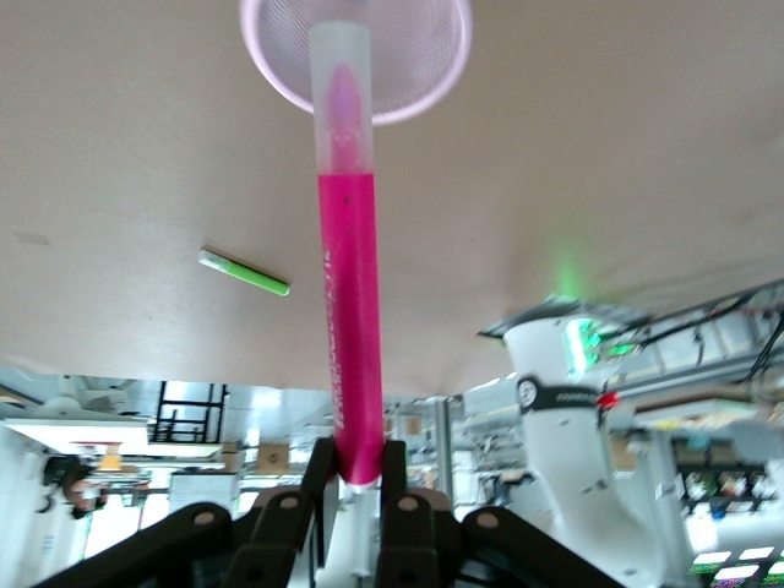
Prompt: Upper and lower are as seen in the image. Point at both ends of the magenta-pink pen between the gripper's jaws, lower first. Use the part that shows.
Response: (x=363, y=486) and (x=334, y=21)

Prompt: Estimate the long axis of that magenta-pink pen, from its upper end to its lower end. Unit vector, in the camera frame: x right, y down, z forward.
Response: (0.04, 0.97, 0.26)

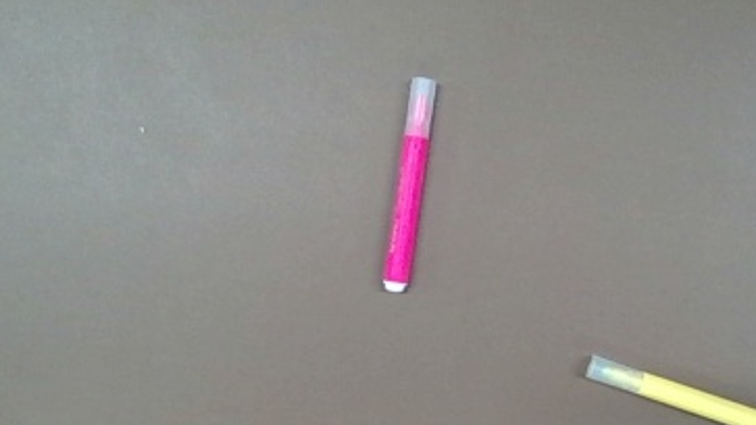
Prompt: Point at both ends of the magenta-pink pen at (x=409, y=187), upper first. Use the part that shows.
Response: (x=424, y=77) and (x=395, y=291)

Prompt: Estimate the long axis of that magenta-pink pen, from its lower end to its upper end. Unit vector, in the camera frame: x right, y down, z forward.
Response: (0.14, -0.99, 0.04)

